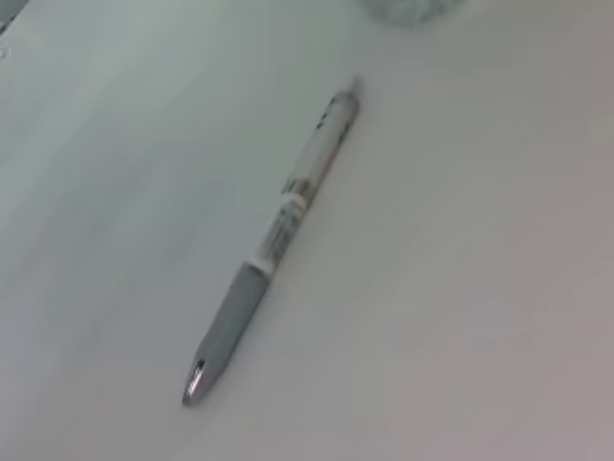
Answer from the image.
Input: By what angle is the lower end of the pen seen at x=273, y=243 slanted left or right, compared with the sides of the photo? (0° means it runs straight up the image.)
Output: 28 deg left
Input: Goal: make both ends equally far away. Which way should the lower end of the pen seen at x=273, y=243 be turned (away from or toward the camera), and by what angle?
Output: Turn it 16 deg away from the camera
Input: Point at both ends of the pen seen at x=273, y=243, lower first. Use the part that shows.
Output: x=188, y=407 and x=355, y=86
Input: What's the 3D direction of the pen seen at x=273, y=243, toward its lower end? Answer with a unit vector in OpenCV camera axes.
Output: [-0.45, 0.84, -0.30]
